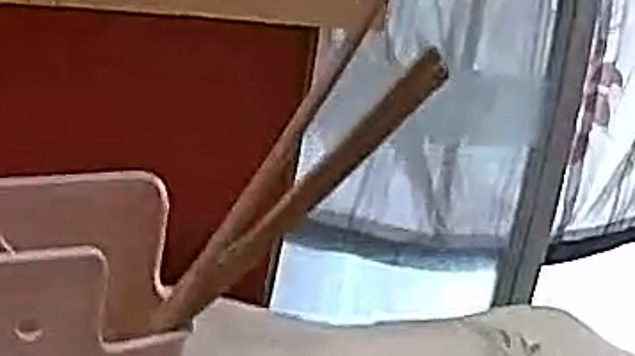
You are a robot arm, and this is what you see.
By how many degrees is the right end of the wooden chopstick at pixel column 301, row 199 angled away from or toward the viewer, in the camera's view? toward by 7 degrees
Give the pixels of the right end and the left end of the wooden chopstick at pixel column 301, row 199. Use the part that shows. column 443, row 58 and column 152, row 334
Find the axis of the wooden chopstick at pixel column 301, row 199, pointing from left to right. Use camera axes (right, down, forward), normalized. (0.73, -0.67, -0.09)
